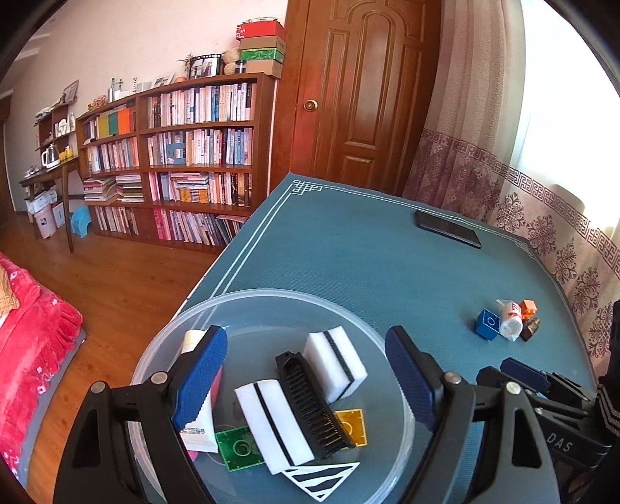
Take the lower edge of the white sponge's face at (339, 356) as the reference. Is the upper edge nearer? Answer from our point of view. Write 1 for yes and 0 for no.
0
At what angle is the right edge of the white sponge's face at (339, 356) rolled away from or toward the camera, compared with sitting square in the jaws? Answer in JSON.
{"direction": "away", "degrees": 5}
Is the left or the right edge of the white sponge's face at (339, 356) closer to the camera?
The left edge.
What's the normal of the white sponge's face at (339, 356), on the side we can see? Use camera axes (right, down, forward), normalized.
[0.11, -0.82, -0.56]
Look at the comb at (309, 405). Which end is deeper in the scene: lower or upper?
The upper end.
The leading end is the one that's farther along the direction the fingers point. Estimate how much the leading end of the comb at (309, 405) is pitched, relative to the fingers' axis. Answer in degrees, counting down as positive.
-14
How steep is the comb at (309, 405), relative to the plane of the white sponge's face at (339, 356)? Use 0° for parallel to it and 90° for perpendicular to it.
9°.
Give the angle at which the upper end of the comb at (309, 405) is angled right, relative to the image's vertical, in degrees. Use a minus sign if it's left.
-26
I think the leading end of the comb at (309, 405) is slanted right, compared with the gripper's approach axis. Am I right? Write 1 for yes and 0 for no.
0
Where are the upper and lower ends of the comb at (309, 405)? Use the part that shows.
(285, 352) and (335, 456)
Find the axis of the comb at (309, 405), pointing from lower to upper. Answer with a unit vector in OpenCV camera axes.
[-0.38, -0.42, 0.83]
